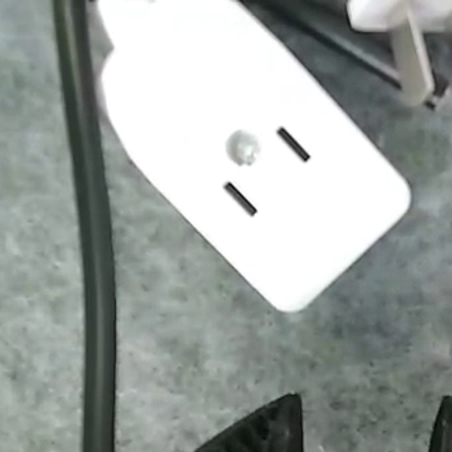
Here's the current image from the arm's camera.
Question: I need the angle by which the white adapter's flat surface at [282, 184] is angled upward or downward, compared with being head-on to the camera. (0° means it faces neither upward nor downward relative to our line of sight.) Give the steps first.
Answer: Normal (right, down, forward): [-0.17, 0.07, -0.98]
Result: 0 degrees

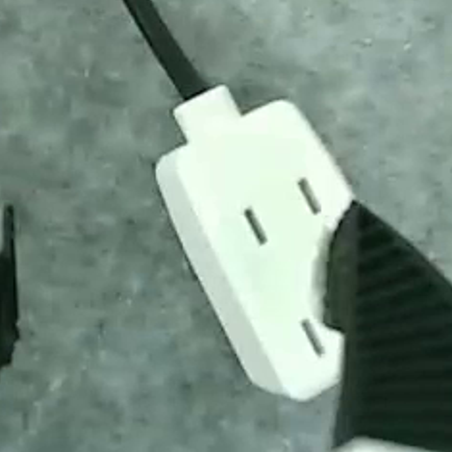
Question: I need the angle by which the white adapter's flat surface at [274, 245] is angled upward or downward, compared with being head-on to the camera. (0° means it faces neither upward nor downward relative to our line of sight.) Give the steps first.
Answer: Normal (right, down, forward): [0.30, -0.03, -0.95]
Result: 1 degree upward

